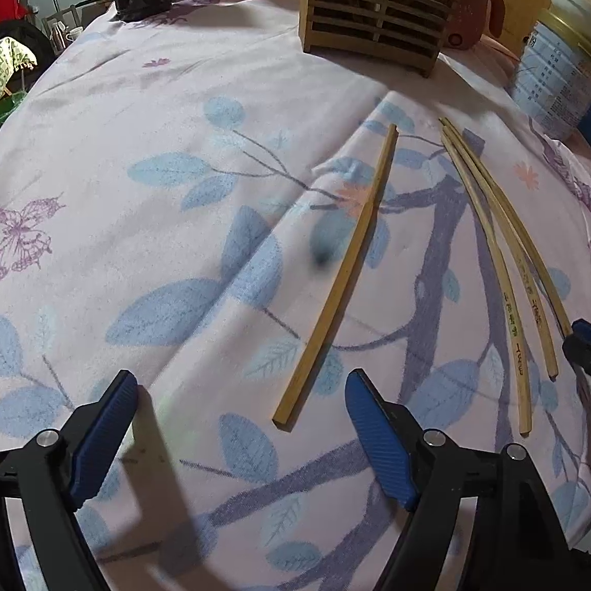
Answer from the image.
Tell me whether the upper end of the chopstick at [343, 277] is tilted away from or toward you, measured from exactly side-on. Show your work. Ends: upper [396, 124]; lower [275, 425]
Axis, lower to upper (right, down, forward): x=0.40, y=-0.81, z=0.42
Result: Away
